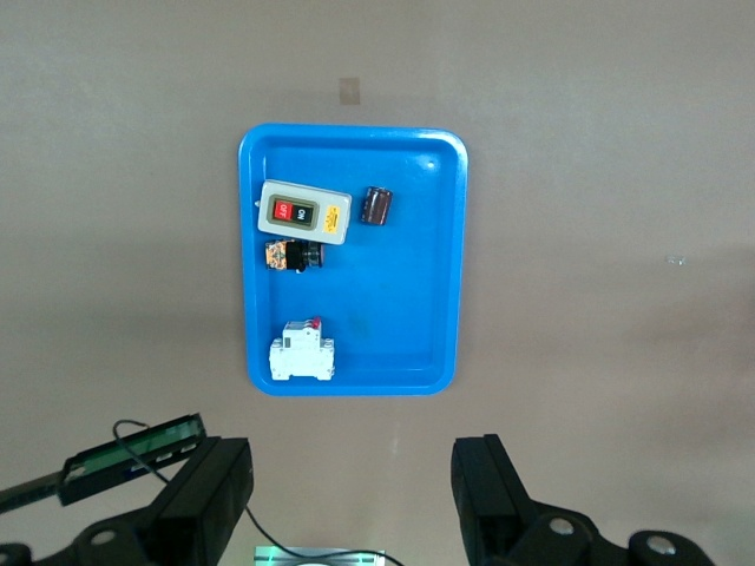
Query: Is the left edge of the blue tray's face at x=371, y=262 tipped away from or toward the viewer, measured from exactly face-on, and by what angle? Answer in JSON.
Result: {"direction": "toward", "degrees": 2}
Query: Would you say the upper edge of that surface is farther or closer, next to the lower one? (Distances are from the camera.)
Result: closer
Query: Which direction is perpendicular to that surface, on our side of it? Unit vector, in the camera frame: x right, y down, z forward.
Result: x=0.06, y=0.24, z=-0.97
